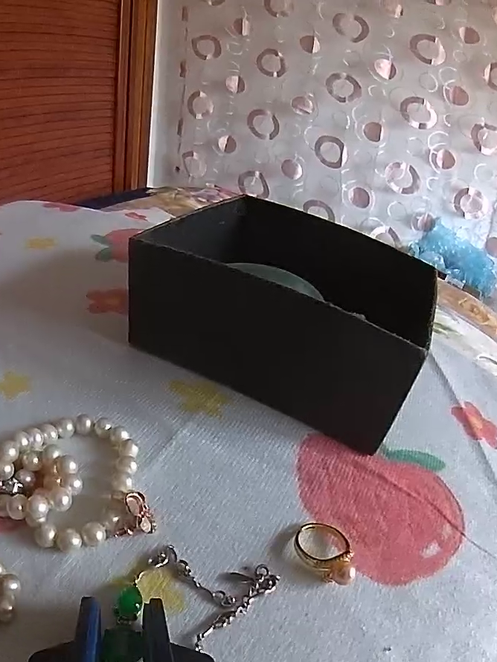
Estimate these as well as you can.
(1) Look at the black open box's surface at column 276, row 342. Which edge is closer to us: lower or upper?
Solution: the upper edge
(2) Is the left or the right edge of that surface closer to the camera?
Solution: the right edge
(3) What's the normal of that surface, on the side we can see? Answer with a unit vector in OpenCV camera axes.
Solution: x=-0.39, y=0.41, z=-0.83
